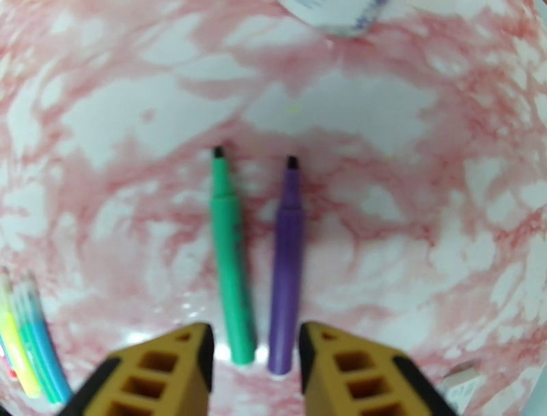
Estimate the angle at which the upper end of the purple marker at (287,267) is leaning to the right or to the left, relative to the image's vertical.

4° to the right.

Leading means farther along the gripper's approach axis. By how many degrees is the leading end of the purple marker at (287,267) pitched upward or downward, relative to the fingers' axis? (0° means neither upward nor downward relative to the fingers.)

60° upward.

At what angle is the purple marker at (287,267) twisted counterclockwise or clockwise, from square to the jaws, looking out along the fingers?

4° clockwise.

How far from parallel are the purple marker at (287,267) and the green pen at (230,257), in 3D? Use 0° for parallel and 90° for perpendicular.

9°.

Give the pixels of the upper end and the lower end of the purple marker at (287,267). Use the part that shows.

(292,156) and (278,374)

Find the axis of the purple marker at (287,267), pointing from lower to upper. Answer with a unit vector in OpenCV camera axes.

[0.04, -1.00, 0.01]

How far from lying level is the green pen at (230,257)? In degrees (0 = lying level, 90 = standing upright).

2°.

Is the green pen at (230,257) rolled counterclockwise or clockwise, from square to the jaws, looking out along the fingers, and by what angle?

6° counterclockwise.

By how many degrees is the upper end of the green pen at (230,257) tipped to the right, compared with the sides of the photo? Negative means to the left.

-7

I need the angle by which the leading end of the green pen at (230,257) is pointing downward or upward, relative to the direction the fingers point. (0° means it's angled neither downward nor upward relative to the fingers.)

61° upward.

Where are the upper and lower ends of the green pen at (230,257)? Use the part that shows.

(219,146) and (245,364)

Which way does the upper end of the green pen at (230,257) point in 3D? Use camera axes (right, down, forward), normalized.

[-0.11, -0.99, -0.01]

